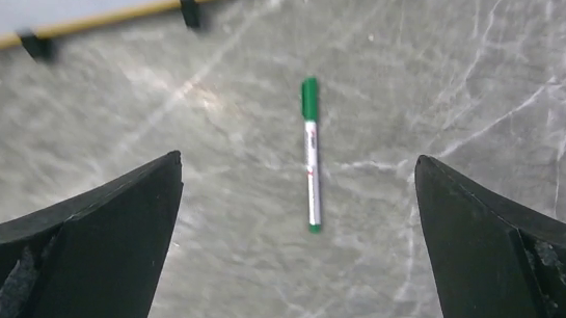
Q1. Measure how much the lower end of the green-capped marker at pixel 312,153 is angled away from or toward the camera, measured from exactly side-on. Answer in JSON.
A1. {"direction": "toward", "degrees": 1}

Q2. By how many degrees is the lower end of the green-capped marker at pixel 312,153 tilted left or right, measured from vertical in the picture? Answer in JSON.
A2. {"direction": "right", "degrees": 3}

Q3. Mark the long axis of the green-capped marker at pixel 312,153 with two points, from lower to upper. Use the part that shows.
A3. 316,232 and 308,77

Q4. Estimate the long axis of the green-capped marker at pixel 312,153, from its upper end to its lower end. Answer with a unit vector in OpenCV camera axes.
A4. (0.05, 1.00, -0.01)

